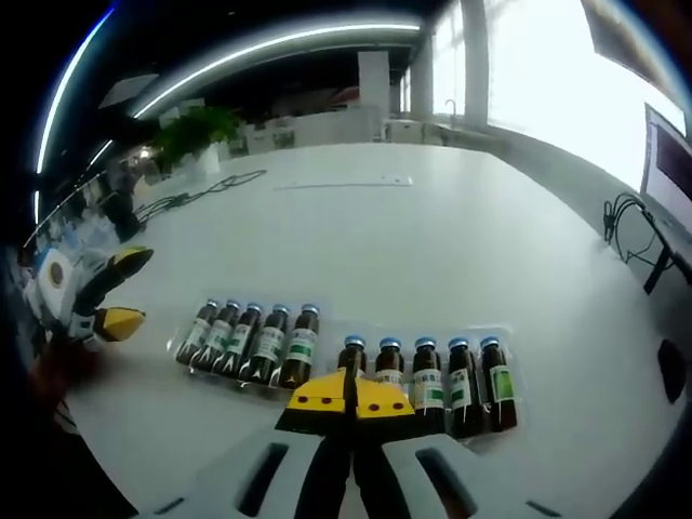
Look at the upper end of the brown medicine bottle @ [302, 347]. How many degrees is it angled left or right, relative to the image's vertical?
Right by 14 degrees
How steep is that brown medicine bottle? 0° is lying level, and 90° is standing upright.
1 degree
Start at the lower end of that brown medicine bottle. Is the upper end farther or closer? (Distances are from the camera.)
Farther
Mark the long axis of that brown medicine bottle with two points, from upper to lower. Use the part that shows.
[313, 305] and [291, 389]
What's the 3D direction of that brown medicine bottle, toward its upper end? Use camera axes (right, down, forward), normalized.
(0.11, -0.59, 0.80)
